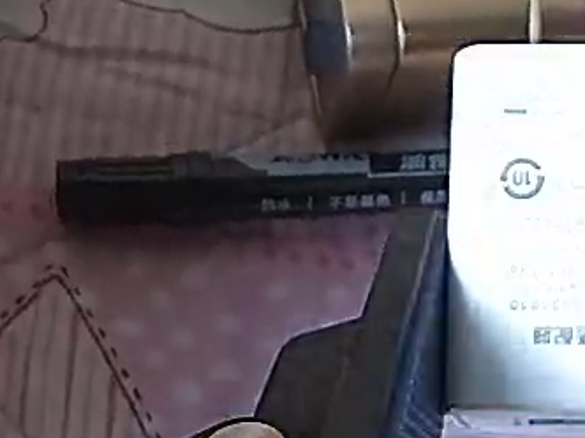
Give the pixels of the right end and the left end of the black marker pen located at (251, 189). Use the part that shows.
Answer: (448, 174) and (54, 198)
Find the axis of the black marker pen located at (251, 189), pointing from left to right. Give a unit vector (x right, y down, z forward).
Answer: x=0.99, y=-0.08, z=0.11
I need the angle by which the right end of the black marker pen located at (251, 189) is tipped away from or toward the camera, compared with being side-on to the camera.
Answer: 4 degrees away
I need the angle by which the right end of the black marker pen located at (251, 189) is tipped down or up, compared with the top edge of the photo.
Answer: 3 degrees up
